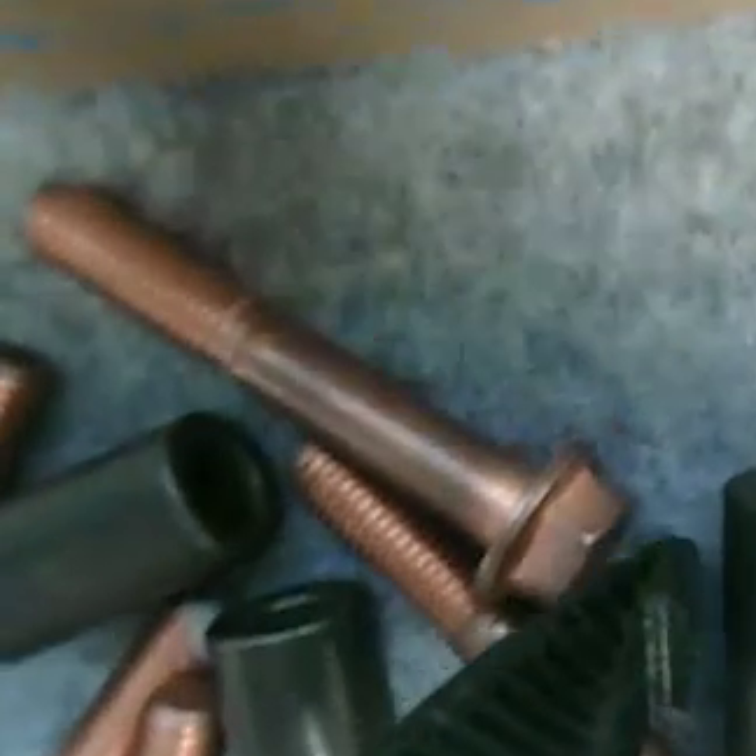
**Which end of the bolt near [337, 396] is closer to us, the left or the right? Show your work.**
Ends: left [33, 197]; right [592, 562]
Axis, right to left (right, down, forward): [-0.77, -0.53, 0.36]
Result: Right.

